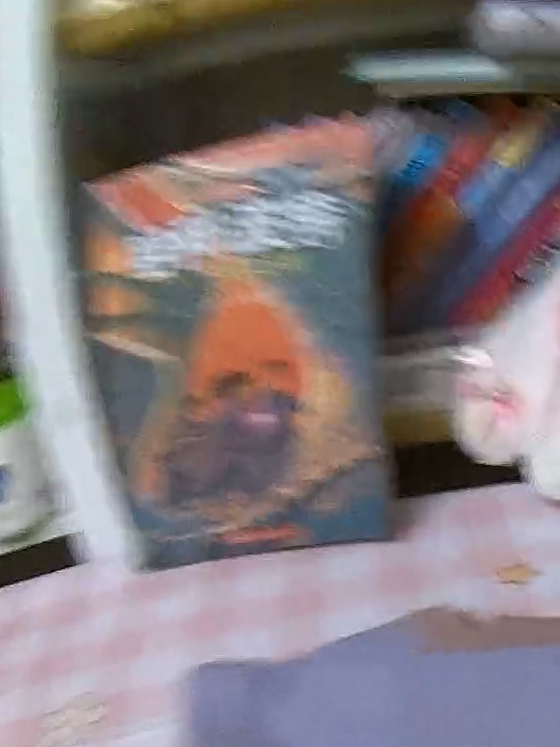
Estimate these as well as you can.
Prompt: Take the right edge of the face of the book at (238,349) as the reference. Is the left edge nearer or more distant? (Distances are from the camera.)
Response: More distant.

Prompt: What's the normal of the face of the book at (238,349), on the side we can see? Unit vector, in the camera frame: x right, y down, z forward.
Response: x=-0.32, y=0.12, z=-0.94

